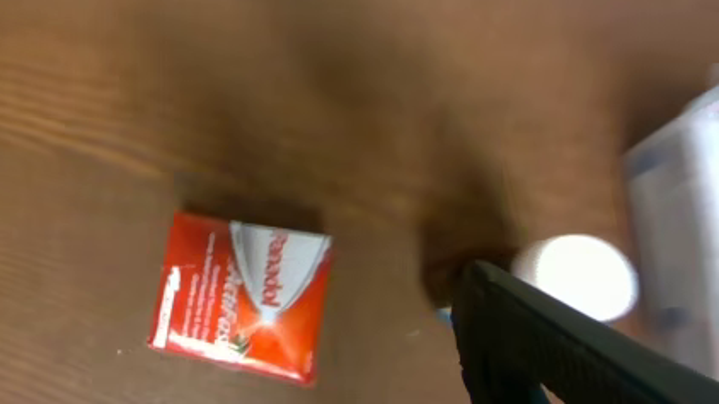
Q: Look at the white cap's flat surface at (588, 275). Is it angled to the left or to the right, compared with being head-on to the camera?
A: To the right
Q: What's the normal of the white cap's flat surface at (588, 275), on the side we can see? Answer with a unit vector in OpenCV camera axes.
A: [0.20, -0.15, -0.97]
